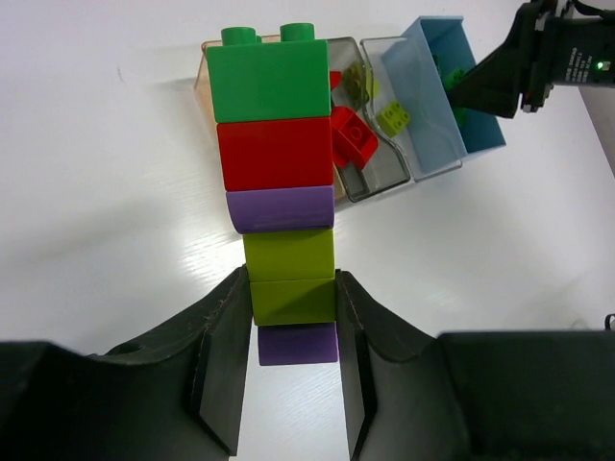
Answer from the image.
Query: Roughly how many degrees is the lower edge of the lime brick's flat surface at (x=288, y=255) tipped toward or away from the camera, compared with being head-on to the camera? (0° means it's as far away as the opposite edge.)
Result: away by 30°
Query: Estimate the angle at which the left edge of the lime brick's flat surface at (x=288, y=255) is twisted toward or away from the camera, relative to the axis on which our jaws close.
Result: 0°
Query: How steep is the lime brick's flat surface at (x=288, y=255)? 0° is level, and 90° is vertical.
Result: 45°
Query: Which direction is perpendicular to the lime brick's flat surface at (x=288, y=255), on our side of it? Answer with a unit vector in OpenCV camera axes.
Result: x=-0.01, y=0.44, z=-0.90
